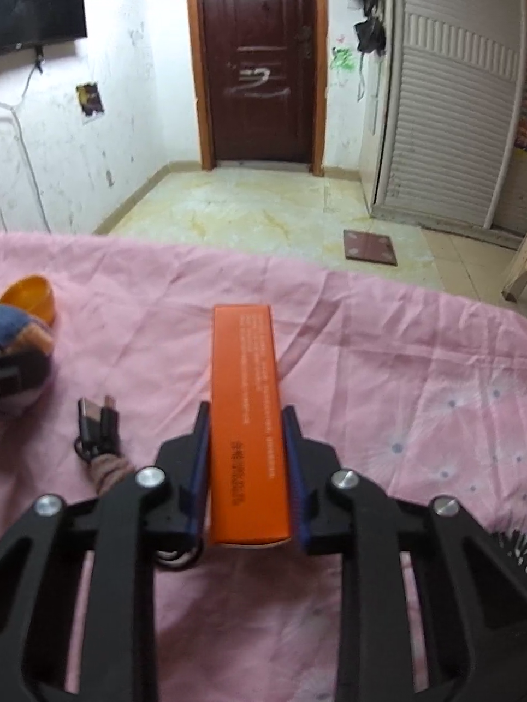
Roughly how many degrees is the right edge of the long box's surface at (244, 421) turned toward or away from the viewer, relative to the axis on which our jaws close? Toward the viewer by 2 degrees
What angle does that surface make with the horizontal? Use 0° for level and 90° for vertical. 4 degrees
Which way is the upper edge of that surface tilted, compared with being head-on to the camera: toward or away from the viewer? Away from the viewer
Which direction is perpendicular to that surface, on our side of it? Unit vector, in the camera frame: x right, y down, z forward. (0.02, -0.55, -0.84)
